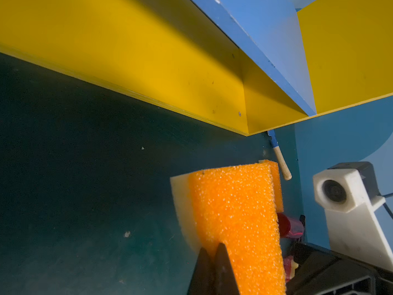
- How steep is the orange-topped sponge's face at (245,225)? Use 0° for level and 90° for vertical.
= 20°
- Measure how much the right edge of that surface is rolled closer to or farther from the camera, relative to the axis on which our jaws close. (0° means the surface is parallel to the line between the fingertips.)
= 29° farther
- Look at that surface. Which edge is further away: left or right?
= right
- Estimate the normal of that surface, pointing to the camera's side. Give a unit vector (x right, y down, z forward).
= (0.43, -0.19, -0.88)
